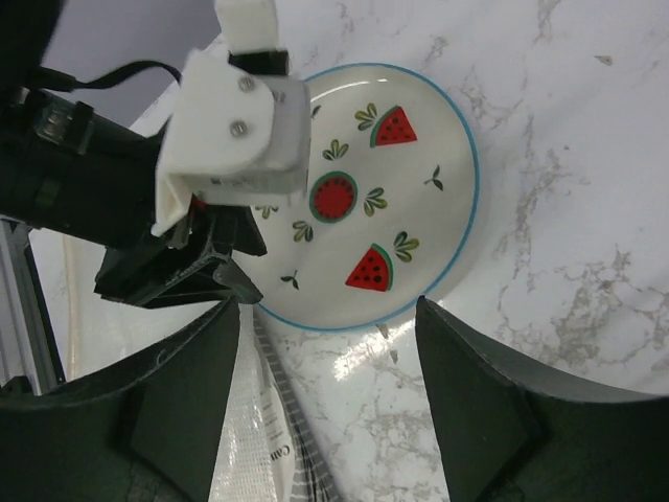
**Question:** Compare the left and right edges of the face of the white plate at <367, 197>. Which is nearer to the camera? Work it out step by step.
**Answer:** Normal (right, down, forward): [-0.40, -0.20, -0.89]
Result: Right.

